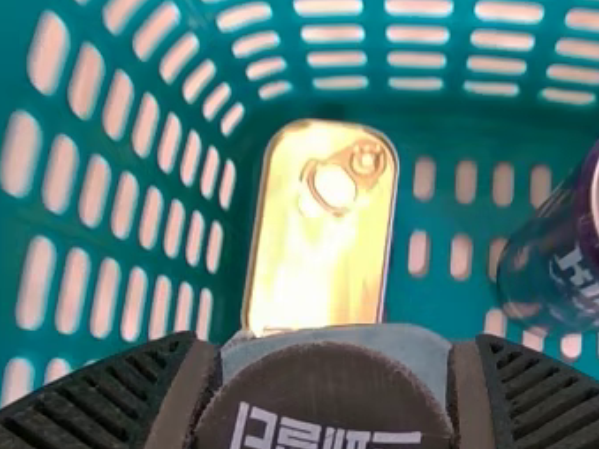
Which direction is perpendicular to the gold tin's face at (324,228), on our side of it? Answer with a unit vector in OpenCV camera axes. [-0.14, -0.25, -0.96]
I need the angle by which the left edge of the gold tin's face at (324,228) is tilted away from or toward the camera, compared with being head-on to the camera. 6 deg away from the camera
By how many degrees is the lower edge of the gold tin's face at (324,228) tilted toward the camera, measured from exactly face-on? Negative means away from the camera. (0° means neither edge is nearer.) 14
